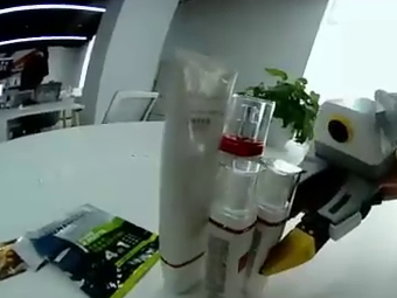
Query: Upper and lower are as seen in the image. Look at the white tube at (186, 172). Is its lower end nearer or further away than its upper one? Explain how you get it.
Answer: Ends: lower (184, 292); upper (208, 54)
Axis, upper to lower (right, down, forward): (-0.11, 0.98, 0.16)
Result: Further away.
